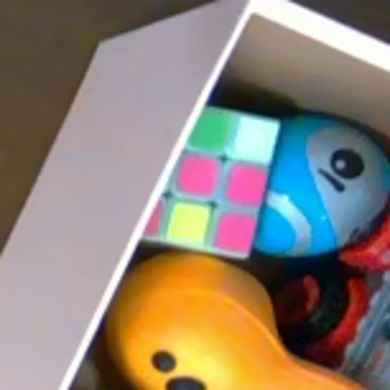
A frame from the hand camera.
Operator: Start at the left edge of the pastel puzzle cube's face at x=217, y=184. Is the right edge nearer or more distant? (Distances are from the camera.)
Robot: More distant.
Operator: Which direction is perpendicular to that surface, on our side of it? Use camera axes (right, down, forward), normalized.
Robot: (0.51, -0.01, -0.86)
